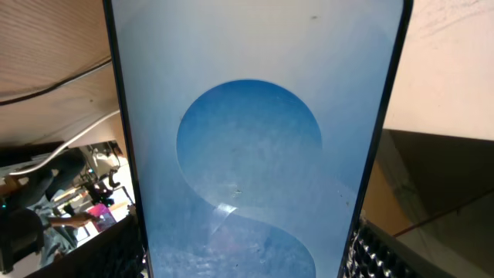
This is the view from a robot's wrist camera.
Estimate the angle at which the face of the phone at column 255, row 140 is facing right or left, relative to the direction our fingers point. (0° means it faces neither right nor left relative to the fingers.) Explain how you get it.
Normal (right, down, forward): (0.01, 0.29, -0.96)
Fingers: (0.01, -0.44, 0.90)
Result: right by 1°

